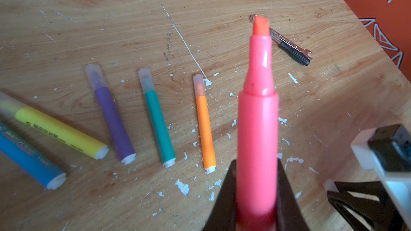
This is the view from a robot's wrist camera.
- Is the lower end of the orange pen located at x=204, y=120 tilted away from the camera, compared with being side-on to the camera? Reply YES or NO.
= NO
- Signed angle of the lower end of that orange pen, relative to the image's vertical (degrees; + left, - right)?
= -8
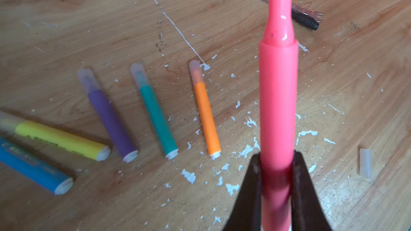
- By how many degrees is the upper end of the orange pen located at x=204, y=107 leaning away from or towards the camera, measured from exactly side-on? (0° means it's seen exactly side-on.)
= away from the camera by 14°
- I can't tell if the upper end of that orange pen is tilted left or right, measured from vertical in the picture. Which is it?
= left
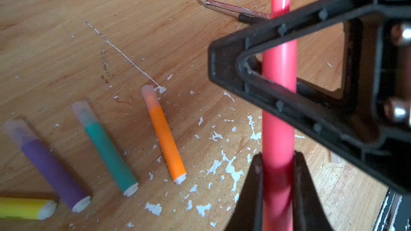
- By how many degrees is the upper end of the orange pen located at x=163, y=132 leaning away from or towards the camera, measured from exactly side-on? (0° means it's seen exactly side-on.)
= away from the camera by 18°
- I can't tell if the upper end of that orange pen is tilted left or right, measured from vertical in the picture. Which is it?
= left
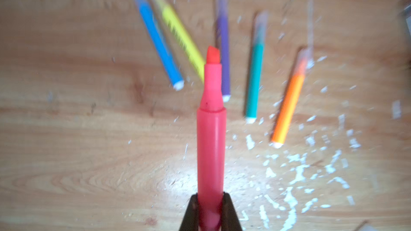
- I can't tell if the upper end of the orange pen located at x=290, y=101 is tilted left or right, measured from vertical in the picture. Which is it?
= right
